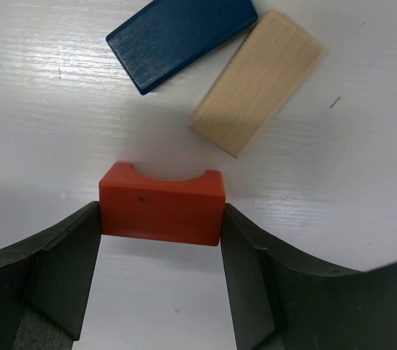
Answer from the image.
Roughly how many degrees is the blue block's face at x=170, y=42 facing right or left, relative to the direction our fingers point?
left by 5°
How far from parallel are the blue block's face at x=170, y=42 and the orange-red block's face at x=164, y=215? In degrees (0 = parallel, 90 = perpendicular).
3°
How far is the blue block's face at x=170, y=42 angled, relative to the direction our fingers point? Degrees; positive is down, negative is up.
-29
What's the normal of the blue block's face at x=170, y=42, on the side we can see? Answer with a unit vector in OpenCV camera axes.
x=0.00, y=0.37, z=-0.93
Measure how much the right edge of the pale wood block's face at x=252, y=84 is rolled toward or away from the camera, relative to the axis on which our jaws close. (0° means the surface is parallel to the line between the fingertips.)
toward by 9°
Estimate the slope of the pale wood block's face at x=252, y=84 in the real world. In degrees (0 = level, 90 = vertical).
4°
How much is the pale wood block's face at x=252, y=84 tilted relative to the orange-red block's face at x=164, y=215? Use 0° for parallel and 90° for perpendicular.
5°
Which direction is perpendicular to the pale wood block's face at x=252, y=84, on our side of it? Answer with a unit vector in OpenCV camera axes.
x=-0.07, y=0.37, z=-0.93
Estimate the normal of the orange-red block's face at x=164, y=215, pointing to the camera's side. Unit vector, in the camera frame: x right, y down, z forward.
x=0.00, y=0.33, z=-0.95
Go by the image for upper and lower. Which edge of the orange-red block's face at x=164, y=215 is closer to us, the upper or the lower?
upper
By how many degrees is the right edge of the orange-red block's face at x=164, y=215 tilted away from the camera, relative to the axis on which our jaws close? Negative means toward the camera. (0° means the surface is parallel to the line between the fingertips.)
-5
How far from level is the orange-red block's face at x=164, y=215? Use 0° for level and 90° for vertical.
3°
